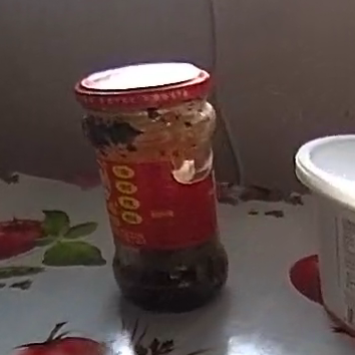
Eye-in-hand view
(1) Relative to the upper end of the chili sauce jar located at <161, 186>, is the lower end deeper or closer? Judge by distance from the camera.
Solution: deeper
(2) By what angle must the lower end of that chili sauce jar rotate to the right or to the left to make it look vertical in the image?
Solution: turn it left by 9 degrees
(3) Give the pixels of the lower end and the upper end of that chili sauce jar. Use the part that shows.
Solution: <177, 311> and <139, 64>
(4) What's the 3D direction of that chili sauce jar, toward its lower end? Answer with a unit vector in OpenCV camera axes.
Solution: x=0.10, y=0.93, z=0.35
